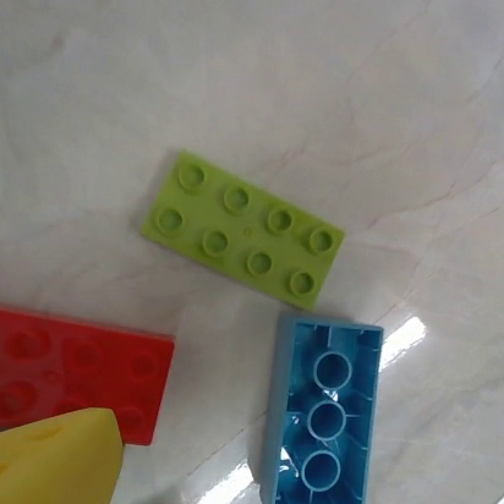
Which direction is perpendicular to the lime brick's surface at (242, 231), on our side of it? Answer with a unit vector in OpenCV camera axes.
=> (0.12, -0.02, -0.99)
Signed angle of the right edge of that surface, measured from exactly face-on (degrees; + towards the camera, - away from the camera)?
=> -6
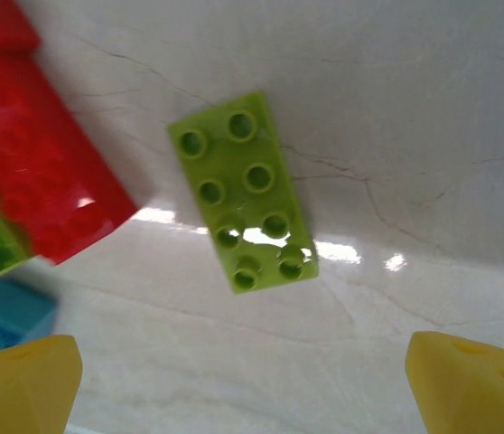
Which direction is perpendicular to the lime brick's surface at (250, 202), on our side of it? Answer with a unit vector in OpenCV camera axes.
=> (-0.12, 0.34, -0.93)
